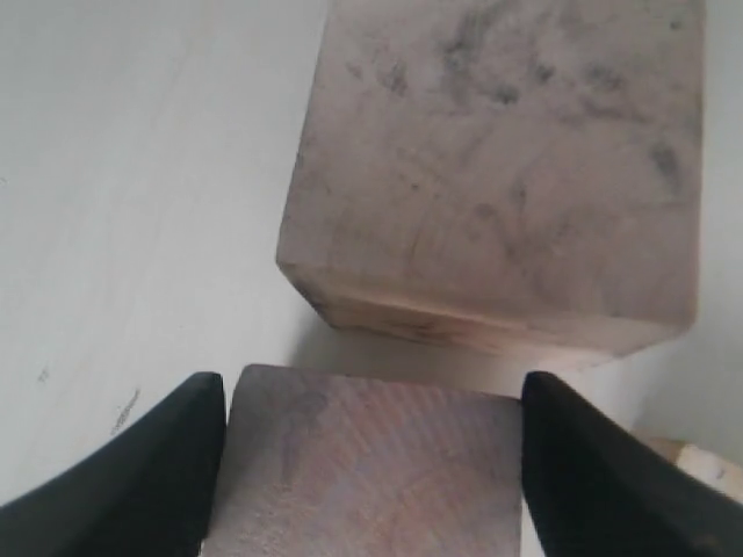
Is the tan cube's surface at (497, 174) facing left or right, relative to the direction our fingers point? Left.
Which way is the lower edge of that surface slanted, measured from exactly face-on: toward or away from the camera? Toward the camera.
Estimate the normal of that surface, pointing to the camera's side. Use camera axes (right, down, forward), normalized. (-0.09, -0.23, -0.97)
